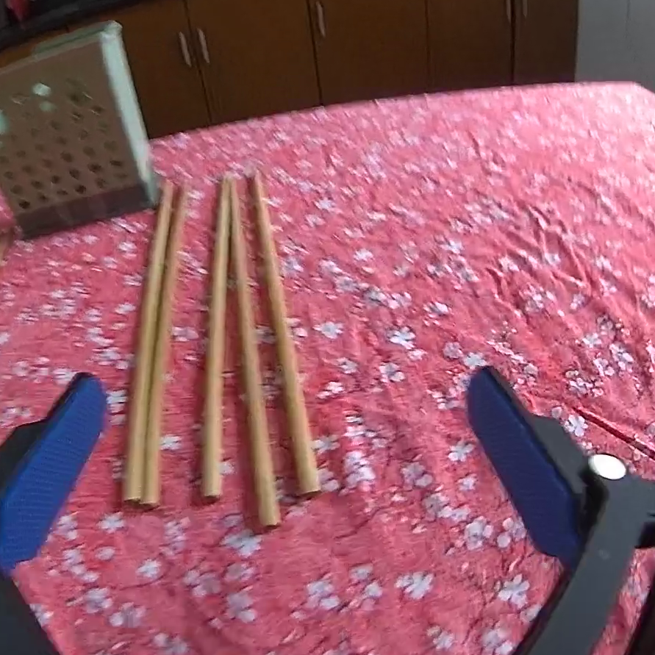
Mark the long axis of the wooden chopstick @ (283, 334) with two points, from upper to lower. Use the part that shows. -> (256, 172) and (311, 495)
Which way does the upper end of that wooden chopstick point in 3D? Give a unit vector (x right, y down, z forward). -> x=-0.19, y=-0.71, z=0.68
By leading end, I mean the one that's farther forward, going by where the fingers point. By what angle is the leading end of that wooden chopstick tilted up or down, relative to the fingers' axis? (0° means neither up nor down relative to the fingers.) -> 21 degrees up
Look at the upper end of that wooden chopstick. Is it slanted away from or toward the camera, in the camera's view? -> away
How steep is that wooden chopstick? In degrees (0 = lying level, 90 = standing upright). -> 1 degree
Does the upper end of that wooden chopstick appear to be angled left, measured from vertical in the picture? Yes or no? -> yes
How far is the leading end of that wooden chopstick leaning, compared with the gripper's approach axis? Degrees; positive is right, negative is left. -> -8
